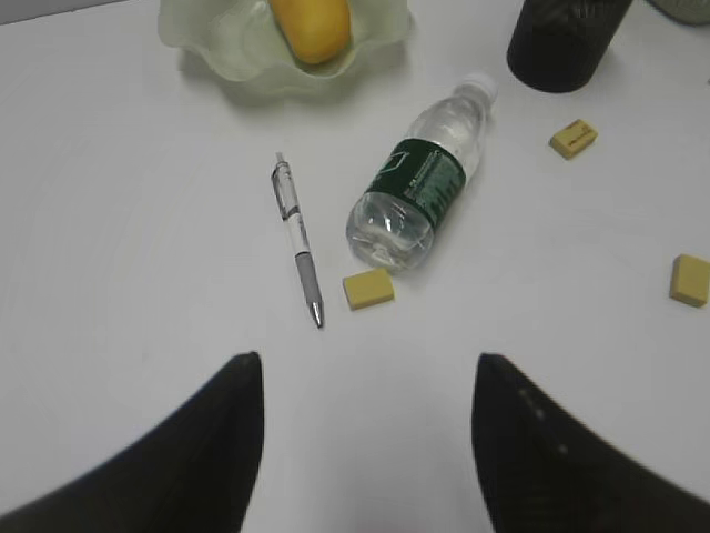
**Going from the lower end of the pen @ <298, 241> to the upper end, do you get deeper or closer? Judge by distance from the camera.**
deeper

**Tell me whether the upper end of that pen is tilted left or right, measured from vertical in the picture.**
left

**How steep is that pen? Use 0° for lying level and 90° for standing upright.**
1°

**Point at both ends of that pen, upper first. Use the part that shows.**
<274, 153> and <322, 327>

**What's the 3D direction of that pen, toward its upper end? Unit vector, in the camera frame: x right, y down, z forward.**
[-0.28, -0.86, 0.44]

